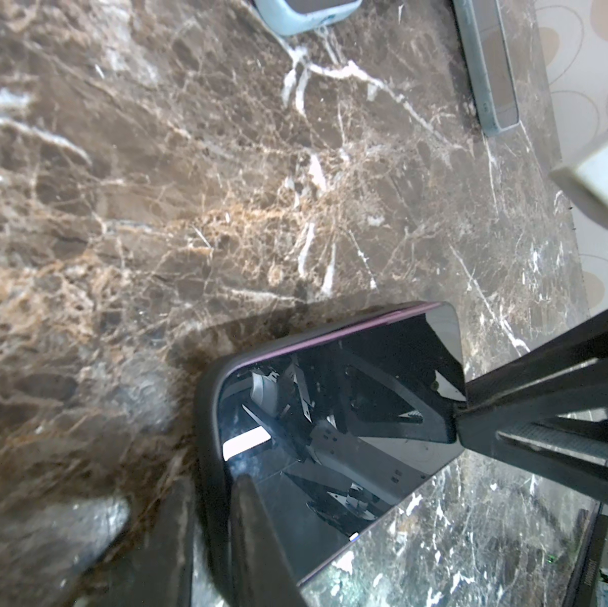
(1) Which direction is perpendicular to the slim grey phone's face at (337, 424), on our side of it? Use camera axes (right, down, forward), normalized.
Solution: x=0.74, y=-0.06, z=-0.67
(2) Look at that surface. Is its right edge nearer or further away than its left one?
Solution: Further away
